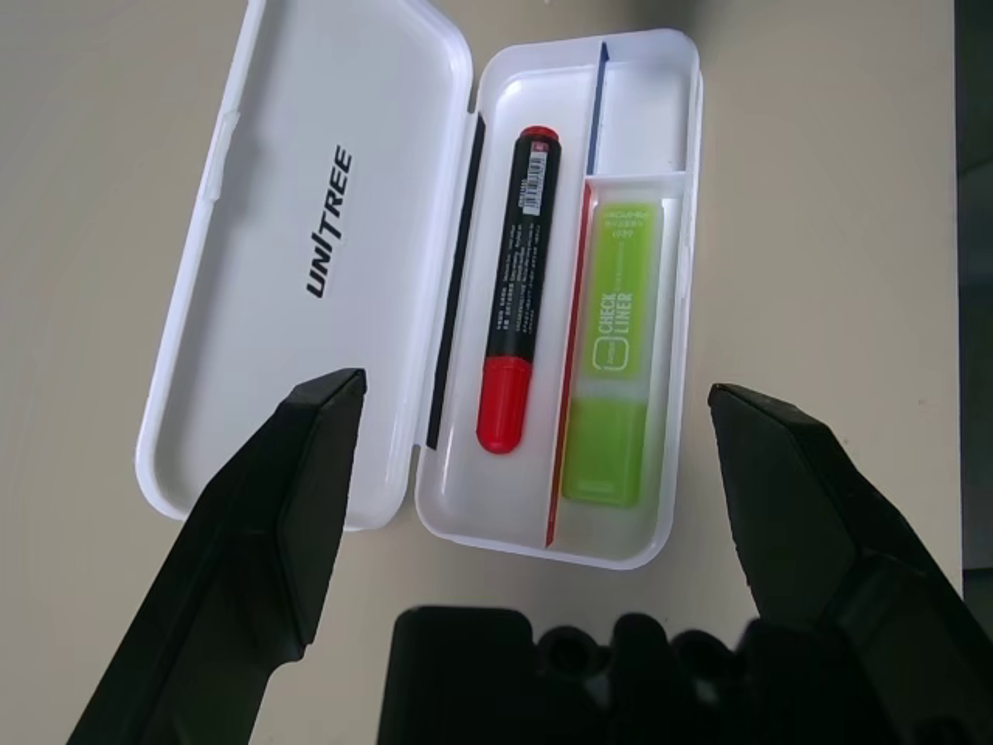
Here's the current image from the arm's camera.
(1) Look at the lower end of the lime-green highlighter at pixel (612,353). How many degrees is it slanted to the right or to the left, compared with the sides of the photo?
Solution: Left by 6°.
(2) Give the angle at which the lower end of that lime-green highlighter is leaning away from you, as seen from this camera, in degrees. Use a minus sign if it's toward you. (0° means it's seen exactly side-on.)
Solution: -15
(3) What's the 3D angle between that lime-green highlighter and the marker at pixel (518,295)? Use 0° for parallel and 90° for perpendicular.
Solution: 1°.
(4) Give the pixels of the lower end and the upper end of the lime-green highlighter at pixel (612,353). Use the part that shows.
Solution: (596,503) and (629,200)
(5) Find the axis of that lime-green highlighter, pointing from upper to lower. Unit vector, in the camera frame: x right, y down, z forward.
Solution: [-0.14, 0.97, -0.19]
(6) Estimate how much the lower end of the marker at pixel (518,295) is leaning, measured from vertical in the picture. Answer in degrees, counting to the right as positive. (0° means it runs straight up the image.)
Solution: -8
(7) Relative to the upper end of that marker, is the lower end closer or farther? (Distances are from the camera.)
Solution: Closer.
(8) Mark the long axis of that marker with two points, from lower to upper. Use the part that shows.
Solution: (496,453) and (541,126)
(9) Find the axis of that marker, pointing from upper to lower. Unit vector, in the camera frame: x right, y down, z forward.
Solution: [-0.14, 0.97, -0.18]
